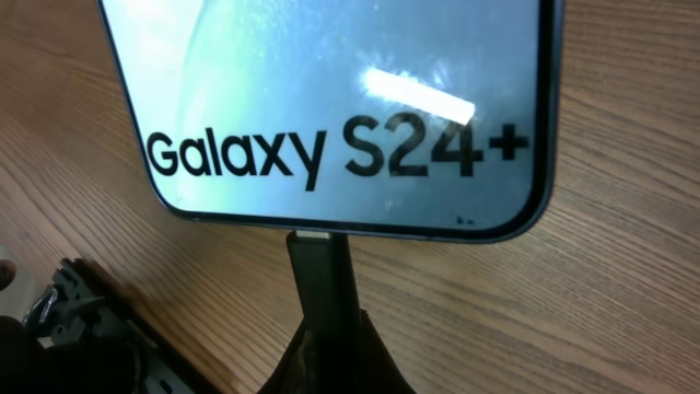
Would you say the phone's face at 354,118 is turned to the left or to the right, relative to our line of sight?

Left.

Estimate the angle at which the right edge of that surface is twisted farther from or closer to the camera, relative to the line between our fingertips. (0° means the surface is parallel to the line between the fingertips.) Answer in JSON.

{"direction": "closer", "degrees": 22}

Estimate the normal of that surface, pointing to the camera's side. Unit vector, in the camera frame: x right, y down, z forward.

x=-0.38, y=0.30, z=-0.88

